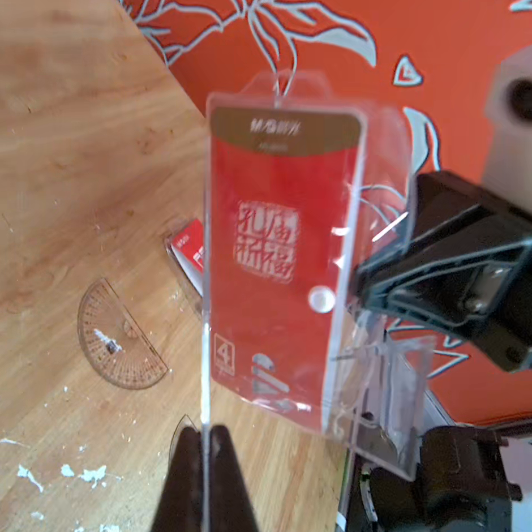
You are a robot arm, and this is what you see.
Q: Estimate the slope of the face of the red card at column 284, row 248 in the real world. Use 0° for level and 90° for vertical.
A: 89 degrees
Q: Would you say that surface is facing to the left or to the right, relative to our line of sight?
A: left
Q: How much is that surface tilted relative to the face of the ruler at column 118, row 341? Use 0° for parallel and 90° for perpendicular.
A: 89 degrees
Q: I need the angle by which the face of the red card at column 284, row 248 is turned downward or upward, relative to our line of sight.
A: 15 degrees down
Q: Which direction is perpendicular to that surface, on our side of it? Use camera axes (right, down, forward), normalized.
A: x=-0.43, y=0.27, z=-0.86
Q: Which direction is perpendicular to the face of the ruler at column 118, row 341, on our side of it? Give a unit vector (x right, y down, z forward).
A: x=0.73, y=-0.43, z=-0.52
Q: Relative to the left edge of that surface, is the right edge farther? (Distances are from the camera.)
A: yes
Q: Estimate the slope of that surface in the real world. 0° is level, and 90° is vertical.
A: 0 degrees
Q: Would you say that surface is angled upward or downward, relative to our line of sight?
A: up
